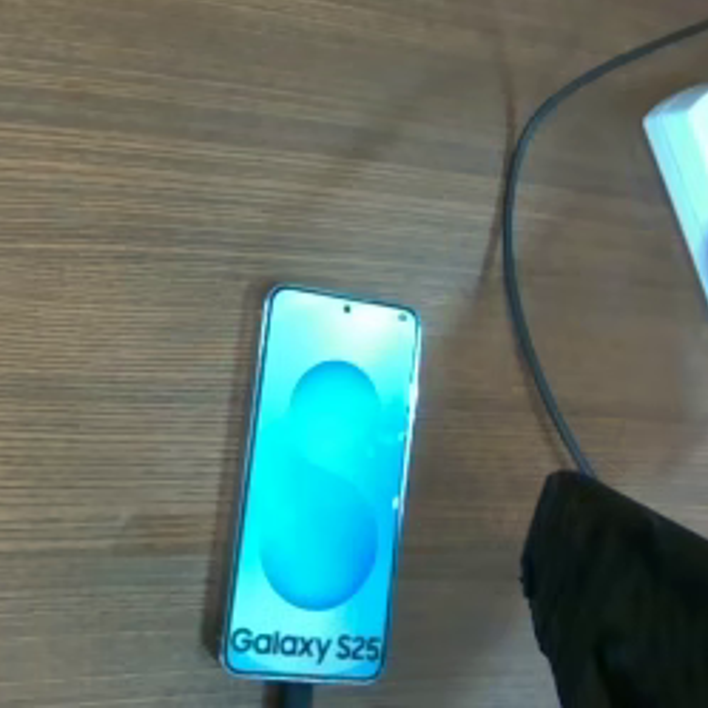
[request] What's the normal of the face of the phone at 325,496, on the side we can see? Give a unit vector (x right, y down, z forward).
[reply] (0.53, 0.03, -0.85)
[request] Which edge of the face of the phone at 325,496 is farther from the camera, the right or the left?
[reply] right
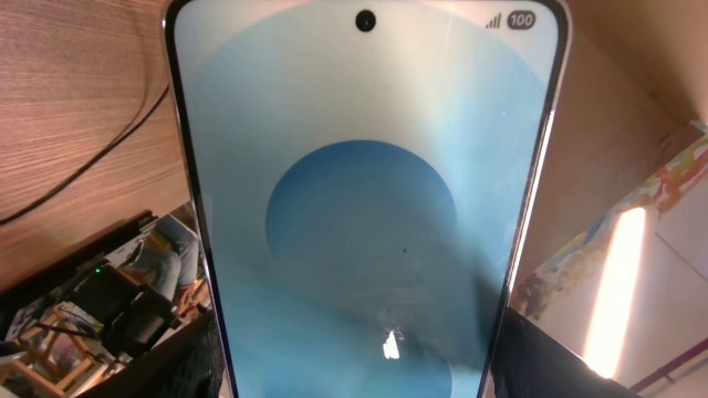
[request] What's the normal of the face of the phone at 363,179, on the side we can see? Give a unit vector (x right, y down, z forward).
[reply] (-0.02, 0.35, -0.94)
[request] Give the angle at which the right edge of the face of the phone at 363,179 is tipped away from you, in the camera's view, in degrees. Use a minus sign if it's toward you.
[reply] 0
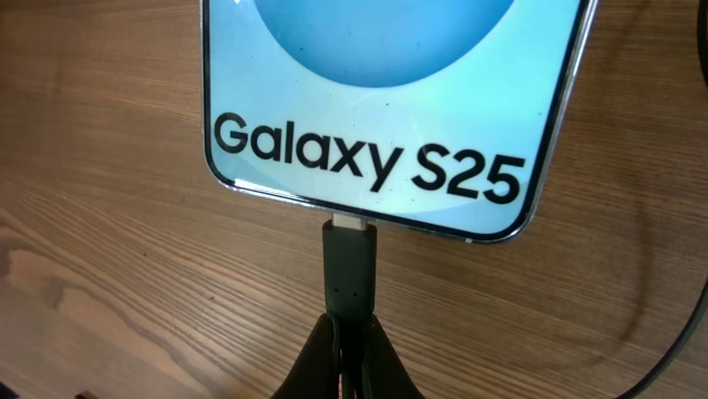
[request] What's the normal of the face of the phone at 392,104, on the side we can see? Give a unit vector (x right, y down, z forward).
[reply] (-0.26, 0.23, -0.94)
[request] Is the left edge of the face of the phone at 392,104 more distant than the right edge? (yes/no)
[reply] yes
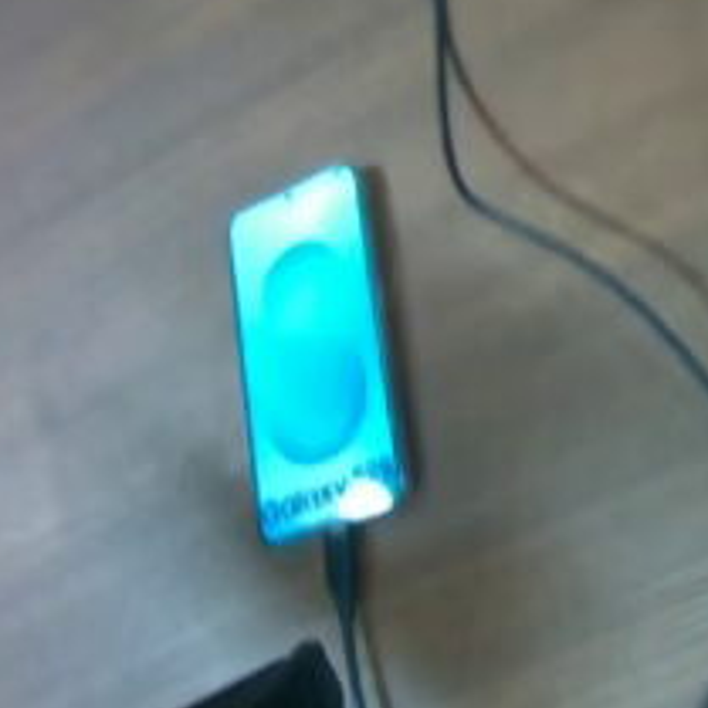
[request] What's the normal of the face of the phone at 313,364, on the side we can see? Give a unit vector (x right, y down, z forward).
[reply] (-0.66, -0.20, -0.72)
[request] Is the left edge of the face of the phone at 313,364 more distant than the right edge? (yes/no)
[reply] yes
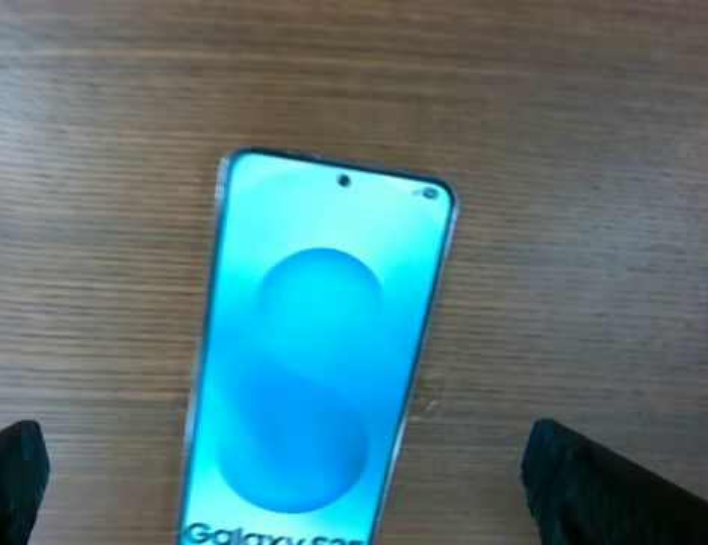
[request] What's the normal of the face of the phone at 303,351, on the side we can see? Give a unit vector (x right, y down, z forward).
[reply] (0.16, 0.21, -0.96)
